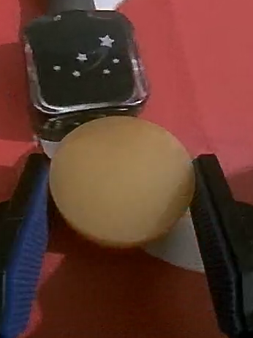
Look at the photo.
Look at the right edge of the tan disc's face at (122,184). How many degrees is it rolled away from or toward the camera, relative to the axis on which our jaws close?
Away by 2 degrees
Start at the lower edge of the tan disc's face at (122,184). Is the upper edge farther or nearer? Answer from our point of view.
Farther
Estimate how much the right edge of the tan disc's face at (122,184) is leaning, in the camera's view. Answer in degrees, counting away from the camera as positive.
3
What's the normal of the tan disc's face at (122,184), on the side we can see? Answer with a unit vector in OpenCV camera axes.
(0.06, -0.37, -0.93)
